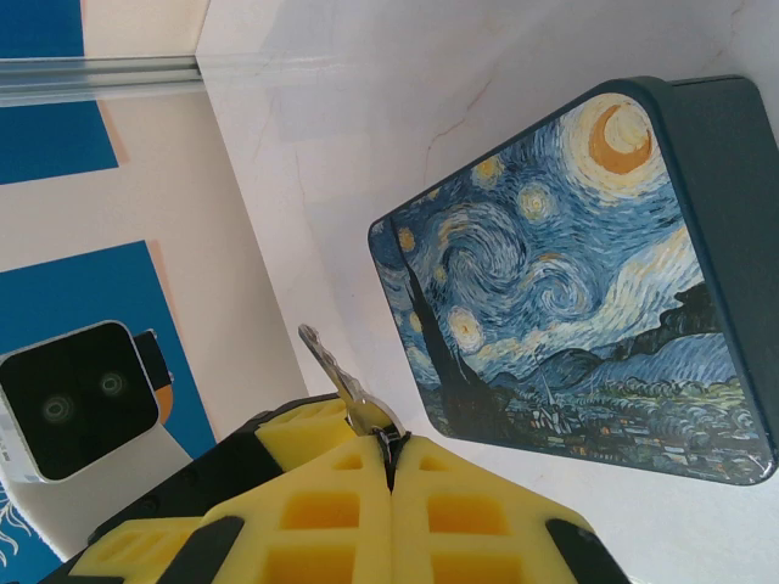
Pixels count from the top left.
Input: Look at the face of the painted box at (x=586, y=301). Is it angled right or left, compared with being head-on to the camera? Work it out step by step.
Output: Normal (right, down, forward): [-0.80, 0.30, -0.52]
Result: Left.
